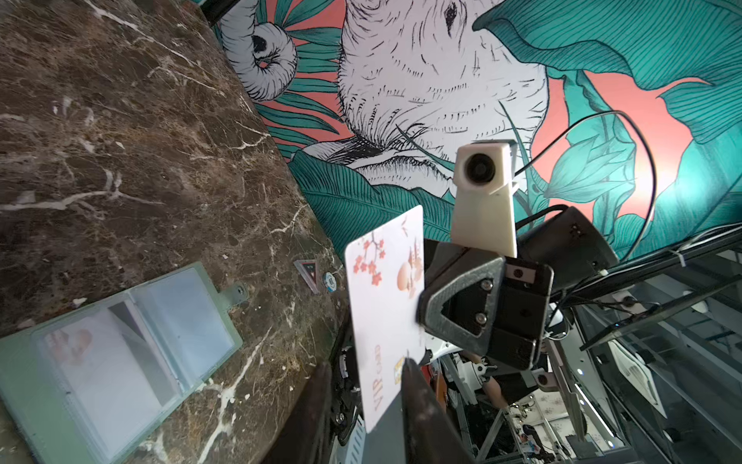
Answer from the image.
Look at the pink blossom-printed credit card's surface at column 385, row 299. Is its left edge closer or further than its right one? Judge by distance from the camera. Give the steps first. Normal (right, down, forward): [0.78, 0.16, -0.61]
Result: Closer
